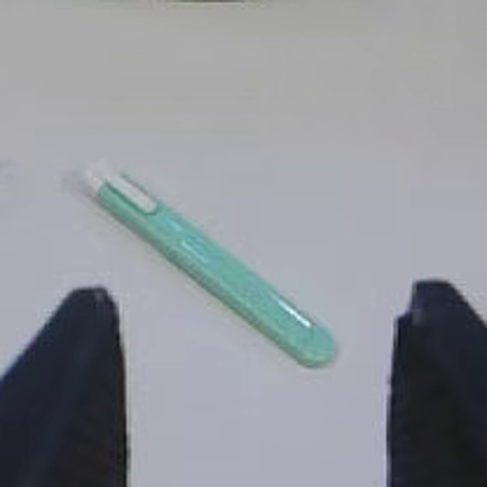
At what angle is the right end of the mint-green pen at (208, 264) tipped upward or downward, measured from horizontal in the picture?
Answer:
38° down
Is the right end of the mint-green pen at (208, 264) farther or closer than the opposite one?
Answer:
closer
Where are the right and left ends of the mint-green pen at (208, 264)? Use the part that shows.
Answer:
(331, 361) and (87, 170)
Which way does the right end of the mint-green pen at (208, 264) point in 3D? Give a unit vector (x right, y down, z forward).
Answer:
[0.75, 0.56, -0.36]
